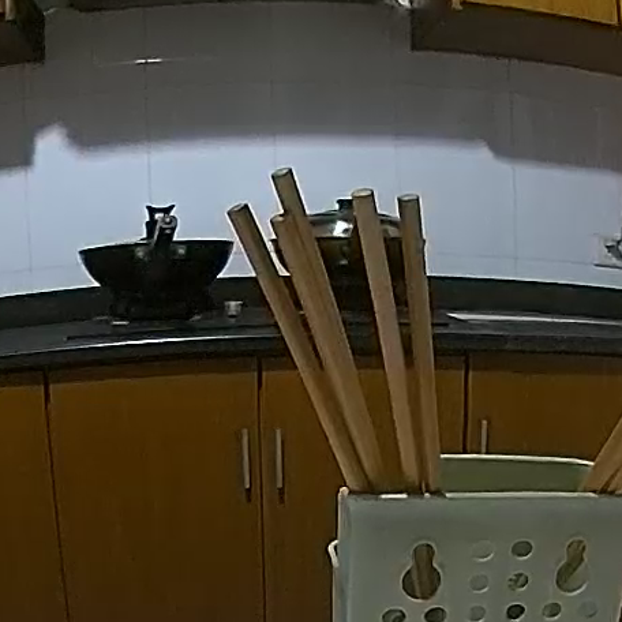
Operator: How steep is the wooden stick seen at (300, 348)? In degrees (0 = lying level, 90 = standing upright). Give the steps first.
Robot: Ends: upper (237, 205); lower (361, 494)
Axis, lower to upper (right, down, forward): x=-0.35, y=-0.88, z=-0.33
Up: x=-0.01, y=-1.00, z=-0.03
Result: 63°
